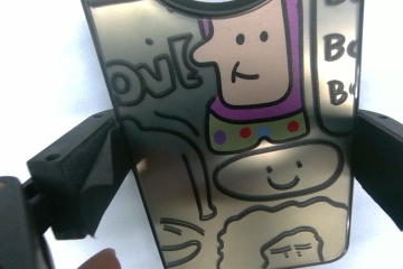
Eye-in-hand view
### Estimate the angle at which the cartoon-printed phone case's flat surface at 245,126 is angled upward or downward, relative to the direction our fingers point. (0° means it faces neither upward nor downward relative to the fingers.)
downward by 3°

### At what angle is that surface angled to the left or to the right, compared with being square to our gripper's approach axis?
to the right by 2°

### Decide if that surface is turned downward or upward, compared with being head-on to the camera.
downward

